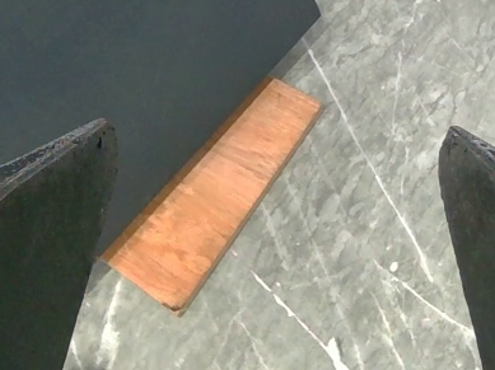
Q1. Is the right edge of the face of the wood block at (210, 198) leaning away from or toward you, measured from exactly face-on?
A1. Toward.

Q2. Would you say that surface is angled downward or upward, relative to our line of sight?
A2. Up.

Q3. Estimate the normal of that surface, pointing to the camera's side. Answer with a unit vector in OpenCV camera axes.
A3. [-0.09, -0.33, -0.94]

